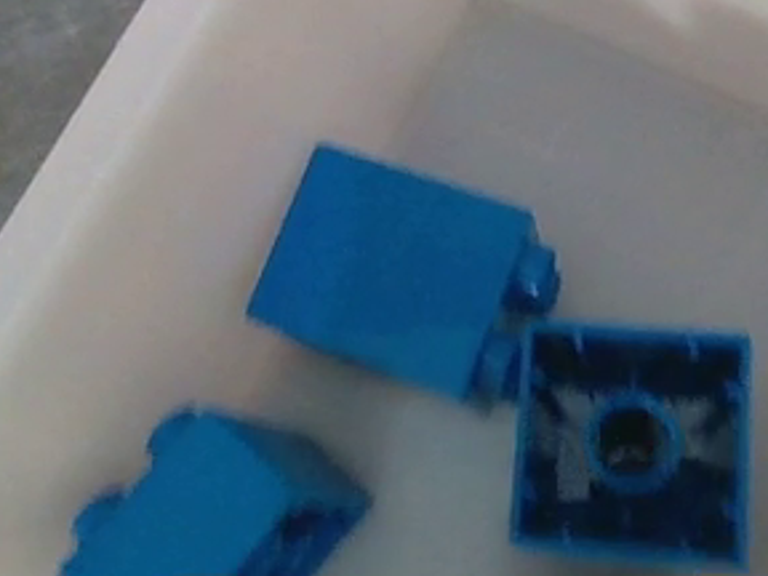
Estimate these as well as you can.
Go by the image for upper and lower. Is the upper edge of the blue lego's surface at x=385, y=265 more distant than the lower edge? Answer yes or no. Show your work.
Normal (right, down, forward): [-0.12, -0.25, -0.96]
Result: yes
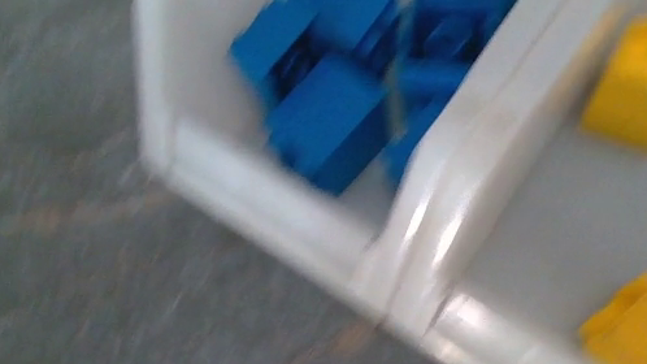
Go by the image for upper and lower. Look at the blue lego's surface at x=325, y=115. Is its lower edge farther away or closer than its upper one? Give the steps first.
Normal (right, down, forward): [-0.25, -0.36, -0.90]
Result: closer
